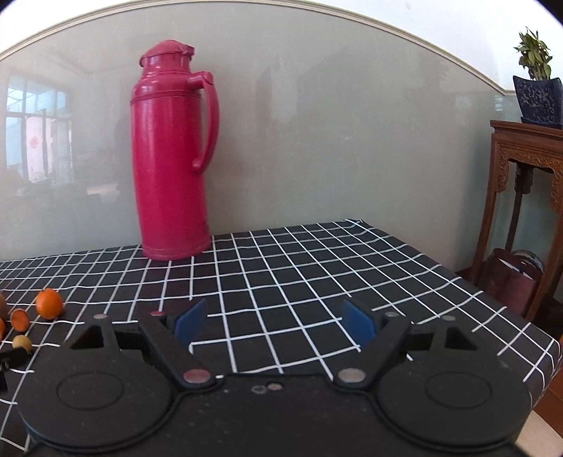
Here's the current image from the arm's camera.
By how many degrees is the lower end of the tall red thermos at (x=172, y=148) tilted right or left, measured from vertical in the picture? 0°
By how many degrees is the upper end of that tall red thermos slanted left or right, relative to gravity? 4° right
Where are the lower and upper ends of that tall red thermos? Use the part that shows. (x=178, y=259) and (x=179, y=39)
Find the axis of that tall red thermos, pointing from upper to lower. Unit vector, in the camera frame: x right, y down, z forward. (-0.03, 0.96, 0.27)
